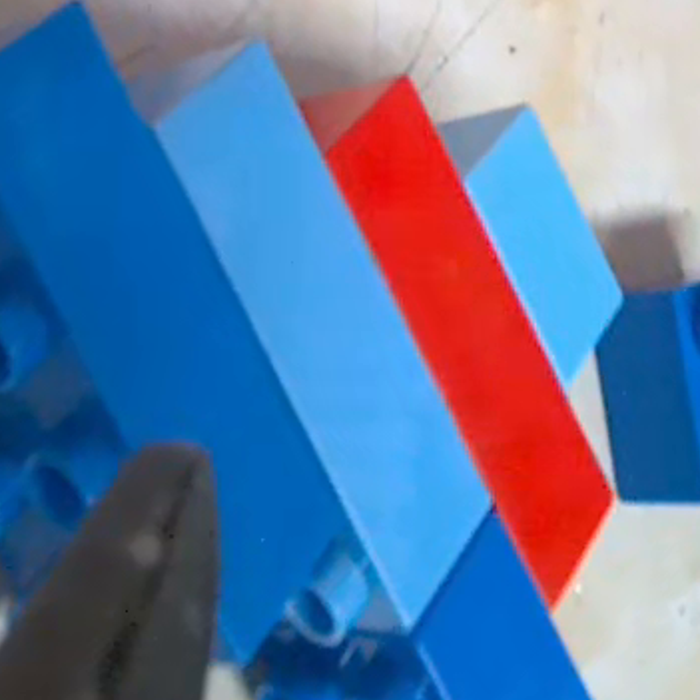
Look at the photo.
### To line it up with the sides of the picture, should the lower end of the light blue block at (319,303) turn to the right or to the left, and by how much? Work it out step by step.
Ends: lower (460,589); upper (193,45)
Result: turn it to the left by 26°

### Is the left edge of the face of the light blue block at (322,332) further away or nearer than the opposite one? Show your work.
Normal (right, down, forward): (0.67, -0.03, -0.74)
Result: nearer

